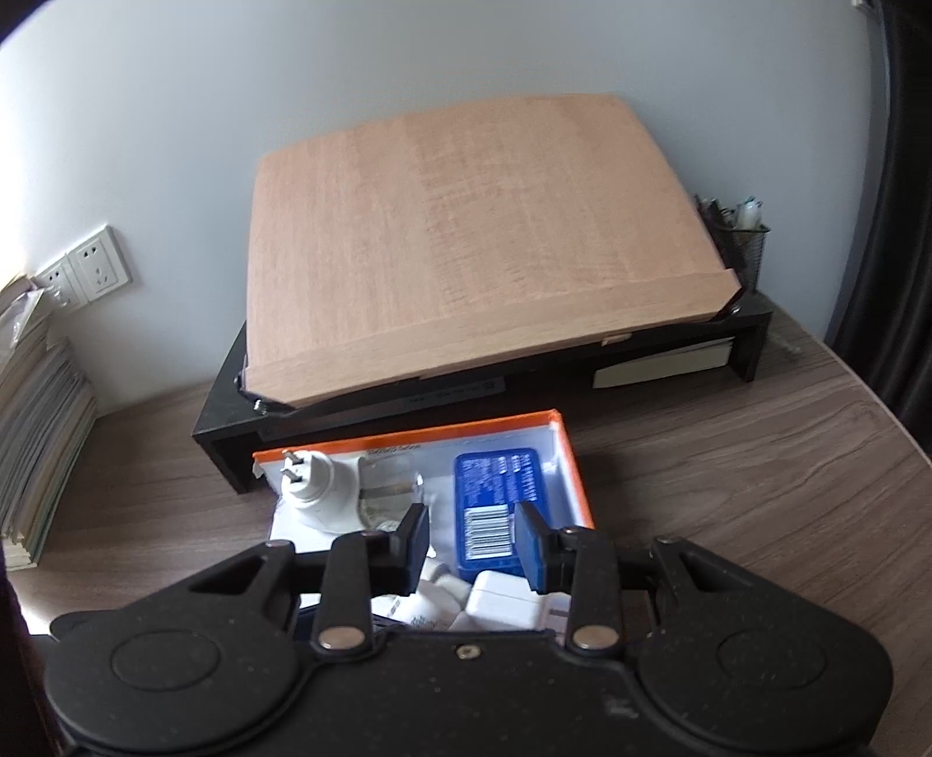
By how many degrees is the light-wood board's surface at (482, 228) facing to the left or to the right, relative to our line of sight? left by 1 degree
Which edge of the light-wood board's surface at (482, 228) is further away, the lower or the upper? upper
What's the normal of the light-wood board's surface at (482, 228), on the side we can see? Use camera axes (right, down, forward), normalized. [-0.05, -0.29, -0.96]
